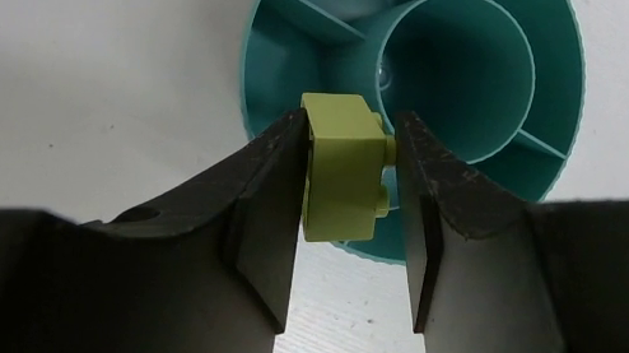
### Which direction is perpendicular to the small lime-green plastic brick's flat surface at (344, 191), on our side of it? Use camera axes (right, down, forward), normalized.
x=0.10, y=0.49, z=-0.86

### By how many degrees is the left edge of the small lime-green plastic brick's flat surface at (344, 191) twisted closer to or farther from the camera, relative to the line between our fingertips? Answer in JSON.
{"direction": "closer", "degrees": 11}

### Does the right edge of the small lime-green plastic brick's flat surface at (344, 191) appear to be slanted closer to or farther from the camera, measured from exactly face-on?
Farther.

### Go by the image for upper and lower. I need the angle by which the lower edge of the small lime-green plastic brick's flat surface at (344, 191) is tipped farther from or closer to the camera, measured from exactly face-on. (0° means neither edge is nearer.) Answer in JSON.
{"direction": "farther", "degrees": 32}

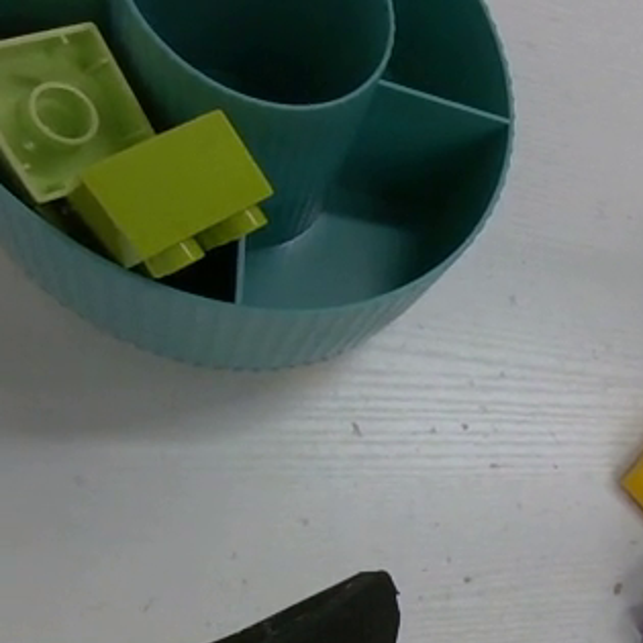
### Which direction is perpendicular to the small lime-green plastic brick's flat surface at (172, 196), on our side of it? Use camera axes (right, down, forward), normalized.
x=0.24, y=0.04, z=-0.97

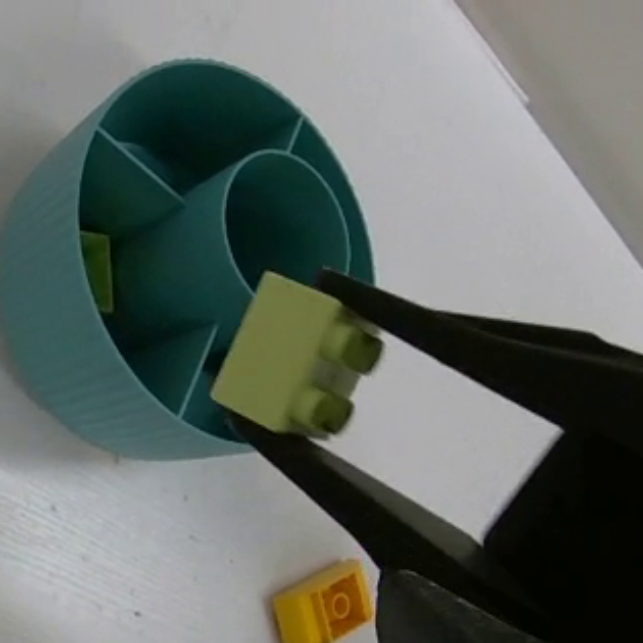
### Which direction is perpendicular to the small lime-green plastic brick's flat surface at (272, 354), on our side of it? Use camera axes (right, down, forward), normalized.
x=-0.39, y=-0.23, z=-0.89

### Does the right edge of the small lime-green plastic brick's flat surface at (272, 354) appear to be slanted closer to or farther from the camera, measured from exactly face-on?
Closer.

